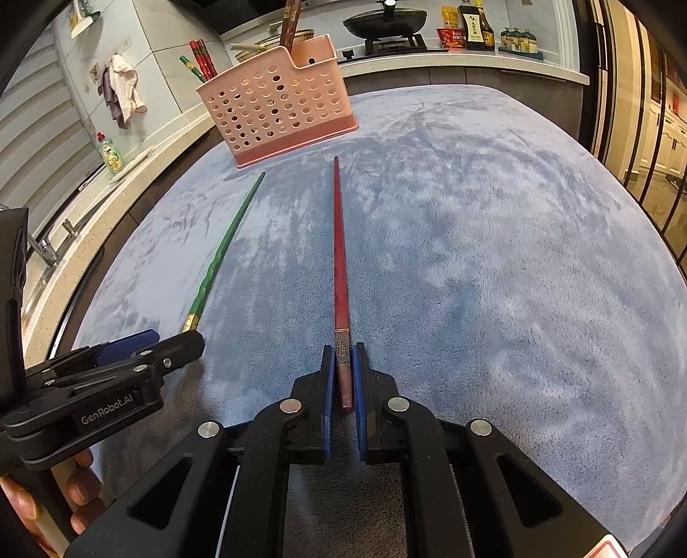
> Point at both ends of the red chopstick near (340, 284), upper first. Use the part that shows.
(336, 156) and (345, 412)
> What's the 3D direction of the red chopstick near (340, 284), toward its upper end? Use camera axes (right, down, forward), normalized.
x=-0.04, y=-0.75, z=0.66
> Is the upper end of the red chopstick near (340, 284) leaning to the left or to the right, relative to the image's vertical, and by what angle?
2° to the left
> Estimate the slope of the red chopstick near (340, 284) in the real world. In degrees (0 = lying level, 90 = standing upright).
1°
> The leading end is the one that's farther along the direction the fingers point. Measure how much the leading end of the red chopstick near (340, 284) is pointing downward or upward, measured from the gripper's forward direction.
36° upward
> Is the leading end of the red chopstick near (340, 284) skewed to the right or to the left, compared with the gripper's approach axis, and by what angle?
3° to the left
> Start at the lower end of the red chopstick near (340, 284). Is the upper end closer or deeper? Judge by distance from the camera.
Deeper
